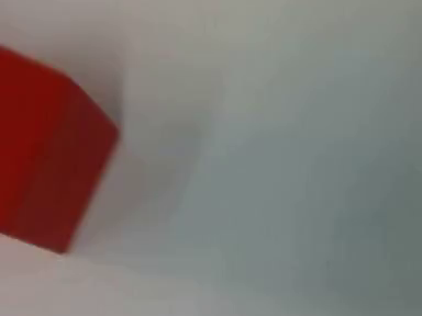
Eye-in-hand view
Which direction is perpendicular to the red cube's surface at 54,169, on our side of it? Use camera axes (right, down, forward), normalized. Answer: x=0.89, y=0.40, z=-0.22
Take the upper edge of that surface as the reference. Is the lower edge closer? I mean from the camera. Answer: No
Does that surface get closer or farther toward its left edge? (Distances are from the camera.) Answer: Closer
